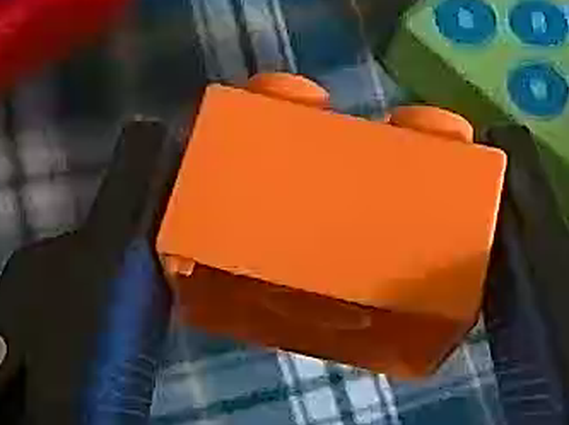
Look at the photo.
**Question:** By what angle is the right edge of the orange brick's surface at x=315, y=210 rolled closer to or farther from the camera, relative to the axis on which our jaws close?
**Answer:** Farther from the camera by 5°

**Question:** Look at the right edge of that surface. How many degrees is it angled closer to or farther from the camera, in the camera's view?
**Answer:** Farther from the camera by 6°

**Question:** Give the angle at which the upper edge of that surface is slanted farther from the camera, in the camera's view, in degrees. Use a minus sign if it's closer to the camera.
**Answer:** 17

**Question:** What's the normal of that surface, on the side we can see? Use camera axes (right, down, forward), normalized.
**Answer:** (0.08, -0.29, -0.95)

